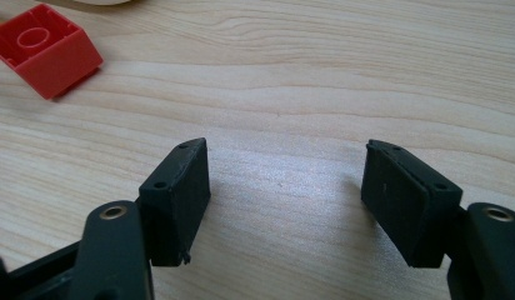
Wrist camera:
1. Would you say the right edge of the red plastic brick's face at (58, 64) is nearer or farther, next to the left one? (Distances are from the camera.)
farther
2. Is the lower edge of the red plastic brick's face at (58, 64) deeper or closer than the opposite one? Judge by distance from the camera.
deeper
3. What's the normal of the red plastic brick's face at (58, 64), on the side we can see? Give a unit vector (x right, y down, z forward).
[0.77, 0.57, -0.28]
